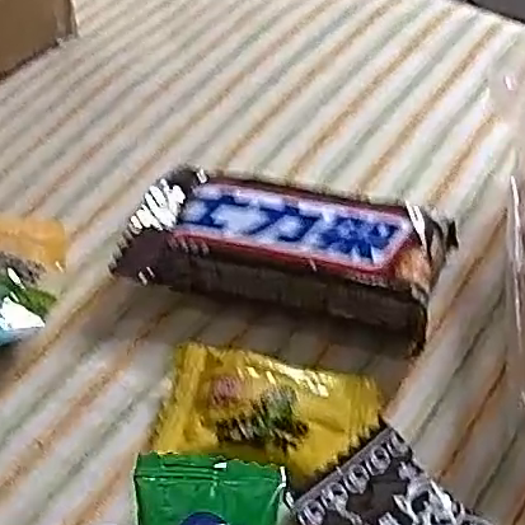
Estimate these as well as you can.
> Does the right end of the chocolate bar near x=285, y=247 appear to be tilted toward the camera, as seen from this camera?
Yep
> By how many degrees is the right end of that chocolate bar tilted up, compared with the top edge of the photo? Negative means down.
-13
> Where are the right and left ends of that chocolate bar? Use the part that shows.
x=447, y=287 and x=121, y=210
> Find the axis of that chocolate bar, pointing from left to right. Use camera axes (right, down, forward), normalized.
(0.93, 0.23, -0.29)
